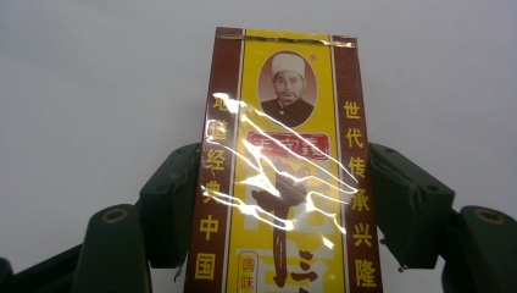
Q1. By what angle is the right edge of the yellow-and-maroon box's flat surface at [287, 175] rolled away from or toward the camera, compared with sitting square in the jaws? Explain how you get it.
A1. Normal (right, down, forward): [0.03, -0.31, -0.95]
Line between the fingertips: [1.00, 0.01, 0.01]
Result: 1 degree away

